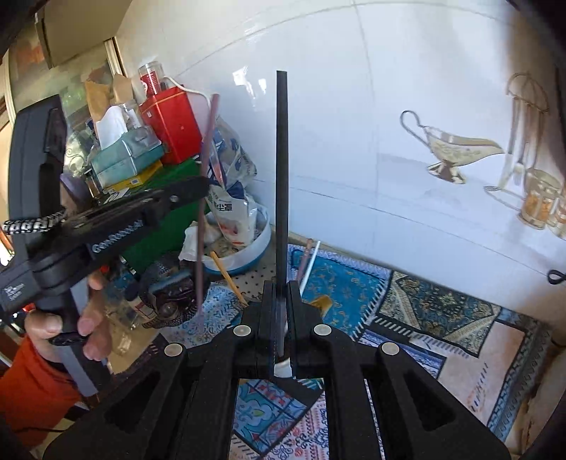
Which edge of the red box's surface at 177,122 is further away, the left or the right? right
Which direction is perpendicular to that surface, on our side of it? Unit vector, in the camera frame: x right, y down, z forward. x=0.73, y=0.31, z=-0.61
